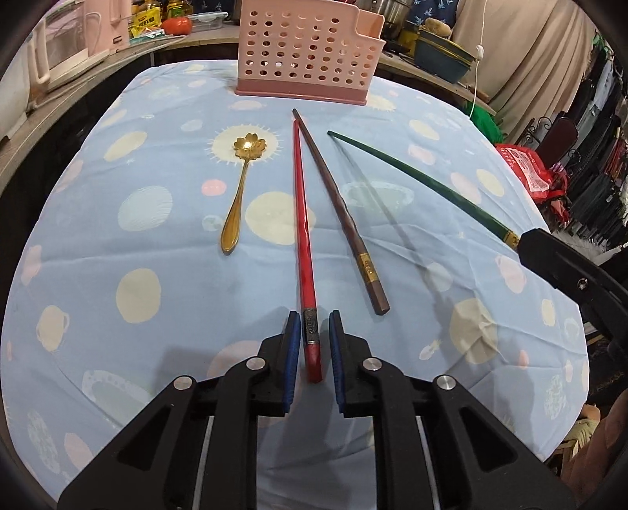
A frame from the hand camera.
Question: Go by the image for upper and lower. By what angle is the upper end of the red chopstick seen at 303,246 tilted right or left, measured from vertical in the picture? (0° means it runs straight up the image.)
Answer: 4° left

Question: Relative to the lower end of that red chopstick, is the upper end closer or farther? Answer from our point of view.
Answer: farther

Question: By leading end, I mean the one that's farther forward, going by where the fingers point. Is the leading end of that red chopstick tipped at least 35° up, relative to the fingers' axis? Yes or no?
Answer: yes

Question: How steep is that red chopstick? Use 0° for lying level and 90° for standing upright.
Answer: 1°

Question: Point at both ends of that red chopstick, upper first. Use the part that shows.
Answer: 294,110 and 315,383

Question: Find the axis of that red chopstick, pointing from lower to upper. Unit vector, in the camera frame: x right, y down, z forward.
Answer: x=-0.09, y=-0.86, z=0.51

